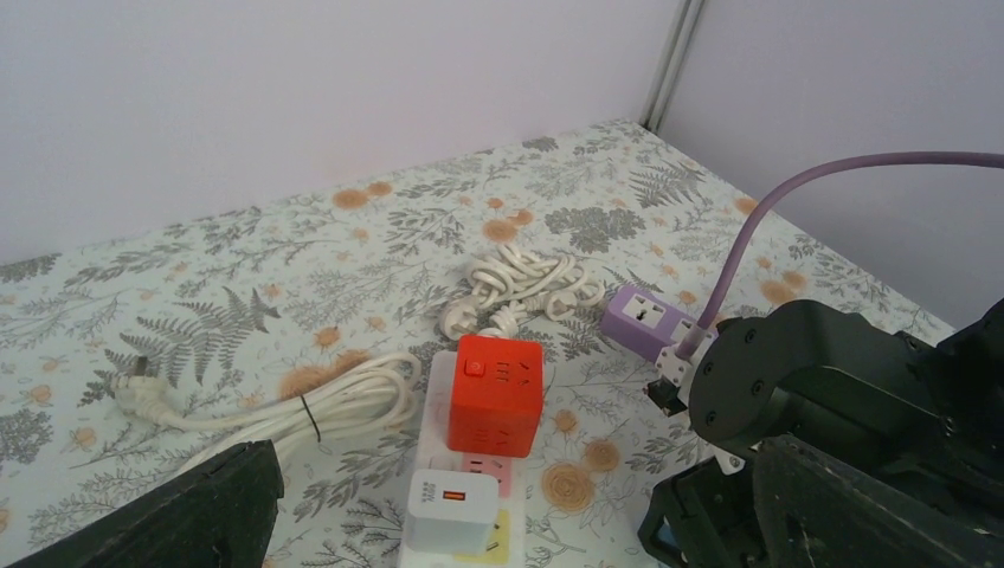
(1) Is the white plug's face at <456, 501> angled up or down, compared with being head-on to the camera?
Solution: up
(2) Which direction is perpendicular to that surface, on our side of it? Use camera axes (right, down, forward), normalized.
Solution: x=0.13, y=-0.71, z=-0.69
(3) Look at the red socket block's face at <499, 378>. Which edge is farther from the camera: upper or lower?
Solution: upper
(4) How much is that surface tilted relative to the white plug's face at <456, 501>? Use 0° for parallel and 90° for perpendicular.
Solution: 1°
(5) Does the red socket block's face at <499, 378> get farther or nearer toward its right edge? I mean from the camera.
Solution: farther
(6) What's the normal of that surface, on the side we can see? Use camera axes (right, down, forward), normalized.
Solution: x=0.12, y=-0.71, z=-0.69
